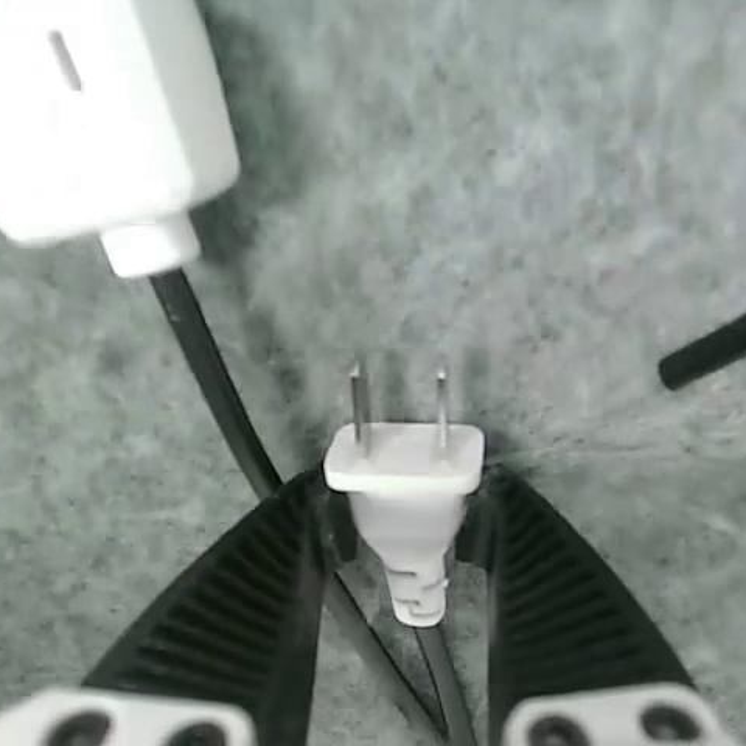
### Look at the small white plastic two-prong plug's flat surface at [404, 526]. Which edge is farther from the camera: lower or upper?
The lower edge

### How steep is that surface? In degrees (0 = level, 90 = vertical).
10 degrees

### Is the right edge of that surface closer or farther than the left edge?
Closer

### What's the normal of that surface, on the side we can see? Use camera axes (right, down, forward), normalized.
[-0.15, 0.60, -0.78]

